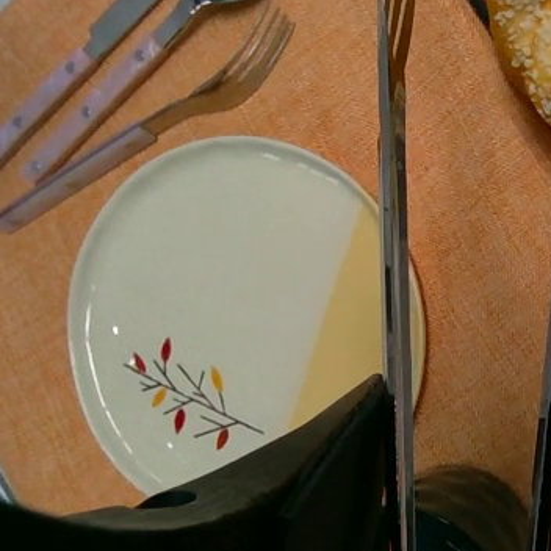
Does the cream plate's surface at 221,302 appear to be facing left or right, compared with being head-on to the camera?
left
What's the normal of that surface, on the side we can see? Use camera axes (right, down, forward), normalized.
[-0.50, -0.03, -0.86]
